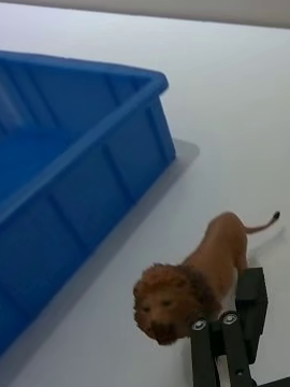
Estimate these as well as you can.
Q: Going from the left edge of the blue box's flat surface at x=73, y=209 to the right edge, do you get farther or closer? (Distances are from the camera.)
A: farther
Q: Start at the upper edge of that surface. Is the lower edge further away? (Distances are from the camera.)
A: yes
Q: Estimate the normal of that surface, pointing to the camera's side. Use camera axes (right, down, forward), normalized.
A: (0.82, 0.24, -0.51)
